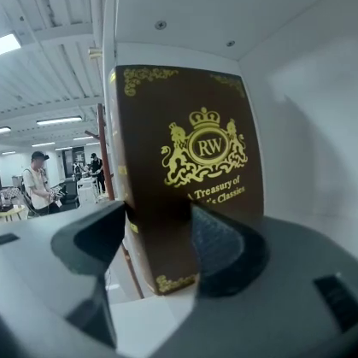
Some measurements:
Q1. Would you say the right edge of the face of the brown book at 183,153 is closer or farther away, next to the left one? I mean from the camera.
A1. farther away

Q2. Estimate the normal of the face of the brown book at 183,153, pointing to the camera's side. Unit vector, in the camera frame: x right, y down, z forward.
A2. (0.40, 0.20, -0.90)

